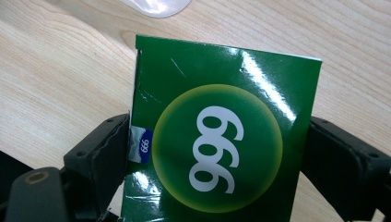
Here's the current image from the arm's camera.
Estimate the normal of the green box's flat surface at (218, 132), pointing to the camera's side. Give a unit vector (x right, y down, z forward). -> x=-0.05, y=0.13, z=-0.99
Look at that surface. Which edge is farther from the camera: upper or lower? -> Lower.
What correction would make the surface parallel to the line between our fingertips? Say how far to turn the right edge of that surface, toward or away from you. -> Turn it away from me by 3°.
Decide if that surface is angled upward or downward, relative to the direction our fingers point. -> Up.
